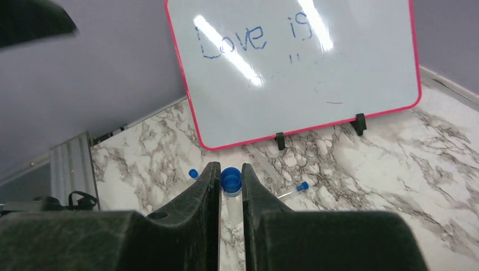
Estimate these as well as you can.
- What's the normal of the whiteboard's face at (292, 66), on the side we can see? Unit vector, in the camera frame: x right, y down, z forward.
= x=-0.07, y=0.18, z=-0.98
